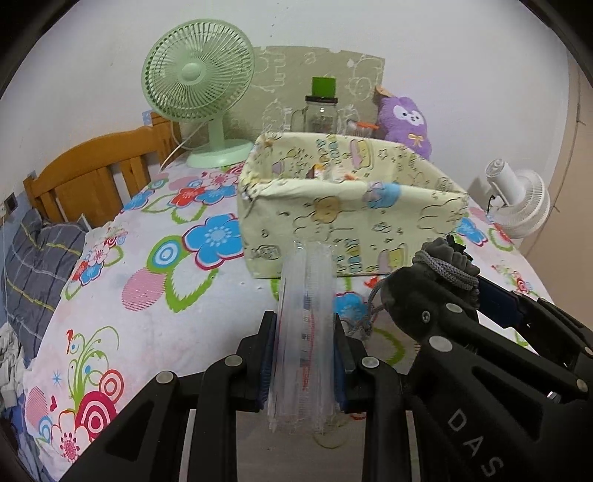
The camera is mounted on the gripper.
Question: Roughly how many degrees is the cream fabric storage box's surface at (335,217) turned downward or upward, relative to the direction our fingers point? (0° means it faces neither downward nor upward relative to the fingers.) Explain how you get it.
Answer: Normal (right, down, forward): (0.08, 0.67, -0.74)
Fingers: (0.00, -0.19, 0.98)
Result: Downward by 31°

